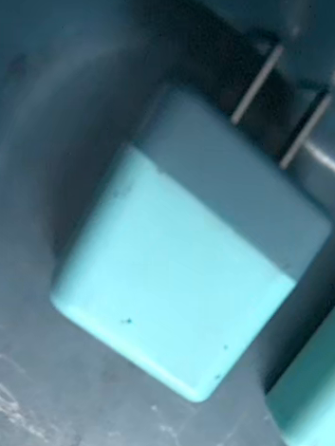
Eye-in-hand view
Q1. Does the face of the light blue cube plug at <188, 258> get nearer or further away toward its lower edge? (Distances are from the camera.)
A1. further away

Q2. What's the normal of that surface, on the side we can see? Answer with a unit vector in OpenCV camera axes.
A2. (0.08, 0.16, -0.98)

